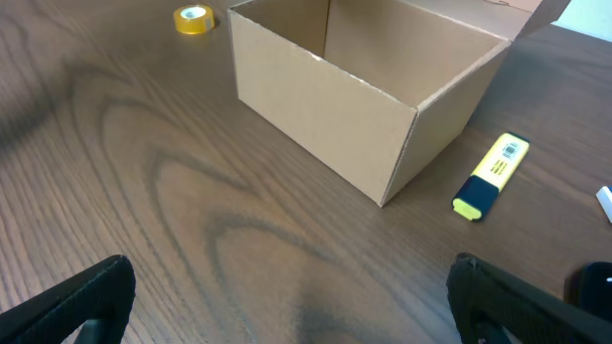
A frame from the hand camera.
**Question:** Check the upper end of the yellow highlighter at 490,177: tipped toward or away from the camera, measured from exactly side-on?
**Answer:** Away.

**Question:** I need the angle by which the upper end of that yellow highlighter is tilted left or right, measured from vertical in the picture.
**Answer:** Right by 36°.

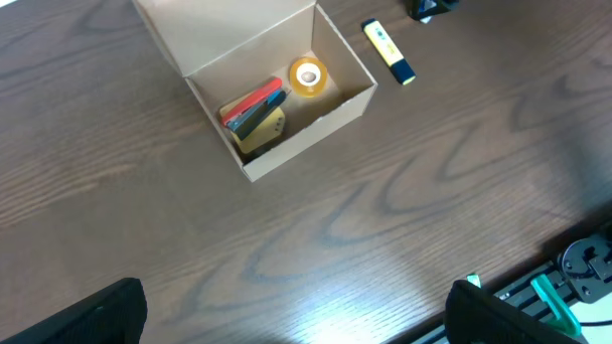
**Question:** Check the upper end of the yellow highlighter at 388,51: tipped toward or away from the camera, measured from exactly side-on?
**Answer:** Away.

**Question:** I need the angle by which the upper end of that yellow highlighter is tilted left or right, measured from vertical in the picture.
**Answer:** Left by 35°.

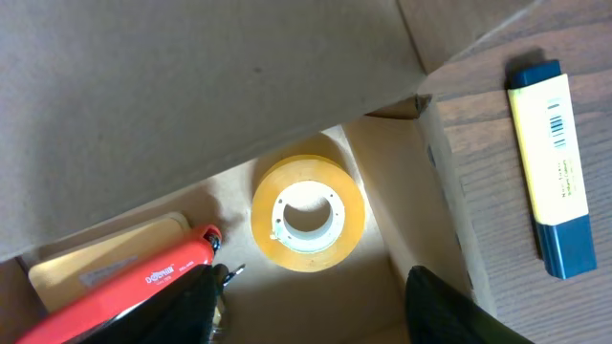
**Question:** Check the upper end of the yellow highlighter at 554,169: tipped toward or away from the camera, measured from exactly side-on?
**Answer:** Toward.

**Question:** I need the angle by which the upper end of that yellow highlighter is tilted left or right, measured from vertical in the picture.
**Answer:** Left by 11°.

